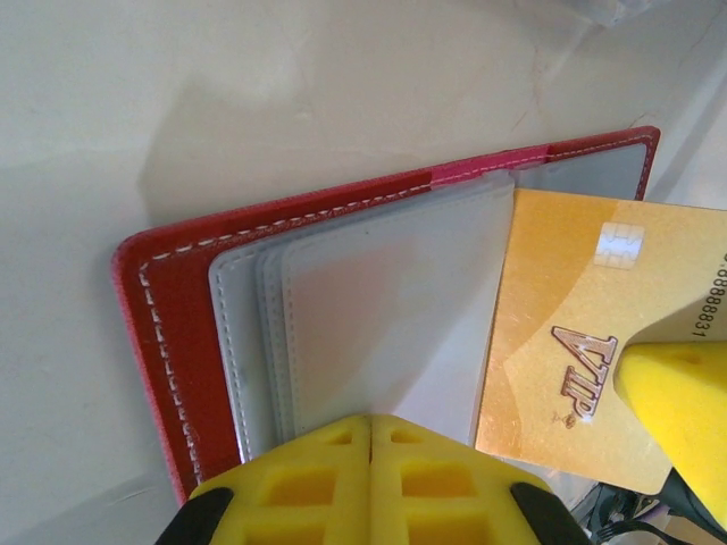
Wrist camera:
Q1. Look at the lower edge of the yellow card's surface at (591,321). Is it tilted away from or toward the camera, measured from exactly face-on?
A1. away

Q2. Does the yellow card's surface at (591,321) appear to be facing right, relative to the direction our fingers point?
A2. no

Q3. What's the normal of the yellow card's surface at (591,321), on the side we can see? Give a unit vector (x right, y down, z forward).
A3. x=-0.29, y=0.33, z=-0.90

